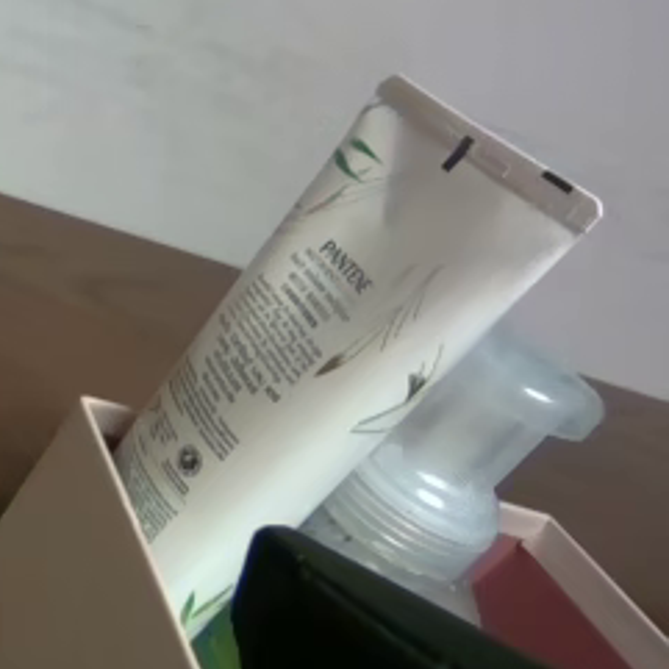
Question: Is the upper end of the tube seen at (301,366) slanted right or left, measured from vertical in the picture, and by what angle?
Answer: 39 deg right

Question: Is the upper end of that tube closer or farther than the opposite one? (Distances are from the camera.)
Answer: closer

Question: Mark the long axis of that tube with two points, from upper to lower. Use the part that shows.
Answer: (499,122) and (125,580)

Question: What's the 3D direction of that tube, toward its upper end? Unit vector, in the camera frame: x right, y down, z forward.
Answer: x=0.58, y=-0.80, z=-0.15

